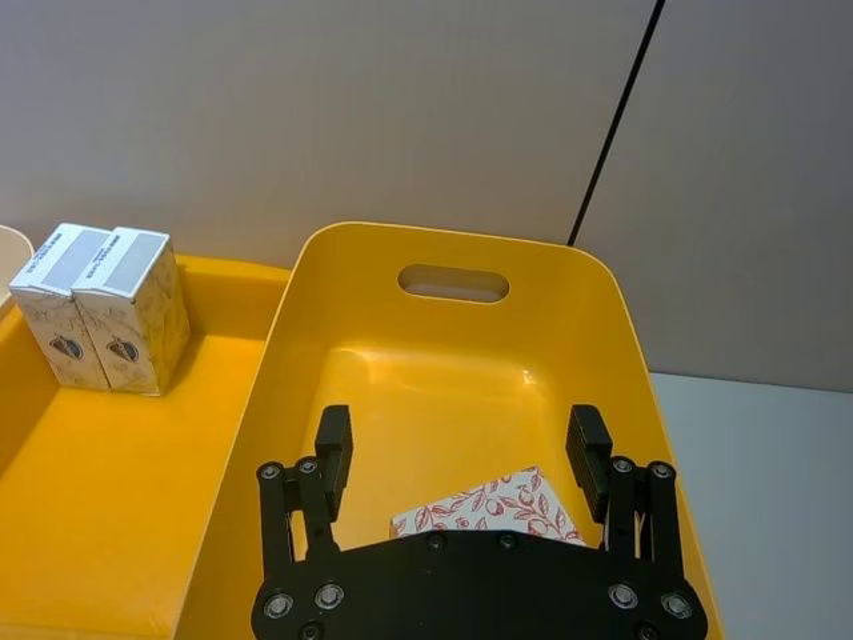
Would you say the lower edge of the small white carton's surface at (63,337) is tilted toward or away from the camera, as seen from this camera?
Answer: Away
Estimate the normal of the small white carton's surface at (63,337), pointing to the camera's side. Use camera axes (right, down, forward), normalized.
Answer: [-0.03, 0.72, -0.69]
